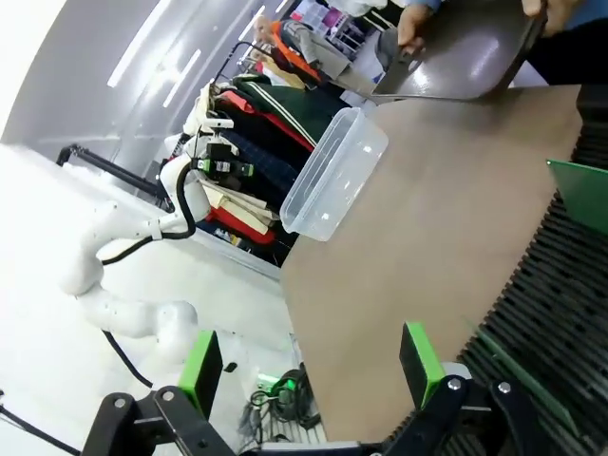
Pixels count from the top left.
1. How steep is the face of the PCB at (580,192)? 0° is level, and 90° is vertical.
79°.
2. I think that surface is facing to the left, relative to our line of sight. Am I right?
Yes.
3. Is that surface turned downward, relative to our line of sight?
Yes.
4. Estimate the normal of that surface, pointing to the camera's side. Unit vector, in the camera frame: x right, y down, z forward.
x=-0.66, y=0.74, z=0.09
